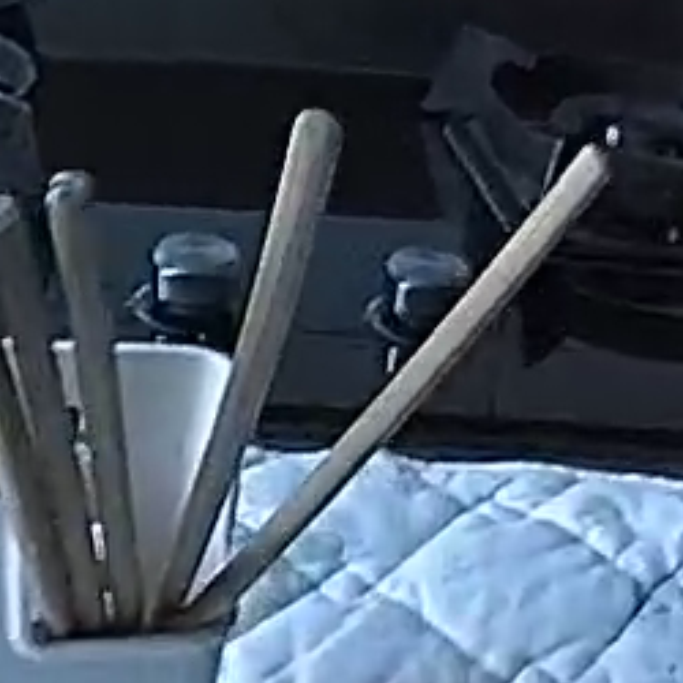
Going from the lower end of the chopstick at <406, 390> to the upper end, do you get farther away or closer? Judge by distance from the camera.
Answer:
Closer.
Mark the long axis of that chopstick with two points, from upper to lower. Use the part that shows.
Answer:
<607, 148> and <192, 624>
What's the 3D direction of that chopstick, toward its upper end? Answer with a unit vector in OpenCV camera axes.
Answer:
x=0.61, y=-0.69, z=-0.38
